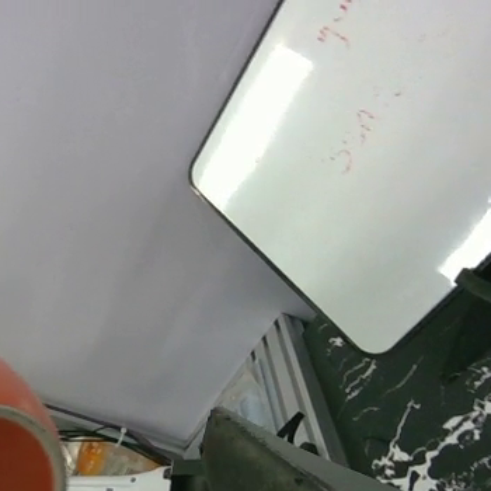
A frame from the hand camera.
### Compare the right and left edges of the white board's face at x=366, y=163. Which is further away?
Left

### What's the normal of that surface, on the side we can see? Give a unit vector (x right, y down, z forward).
x=-0.61, y=-0.03, z=-0.79

